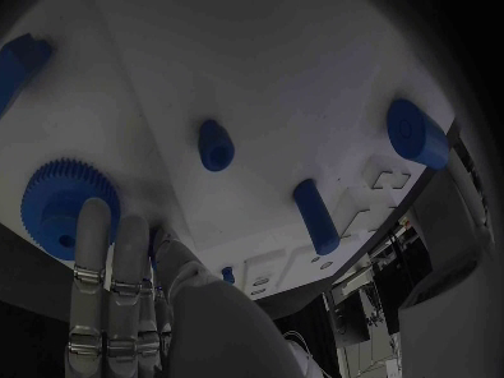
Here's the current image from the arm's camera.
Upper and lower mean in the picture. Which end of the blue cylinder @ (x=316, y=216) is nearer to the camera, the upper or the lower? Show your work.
Ends: upper (x=300, y=183); lower (x=330, y=251)
Axis, lower to upper (right, down, forward): (-0.35, -0.70, 0.62)
Result: The lower end.
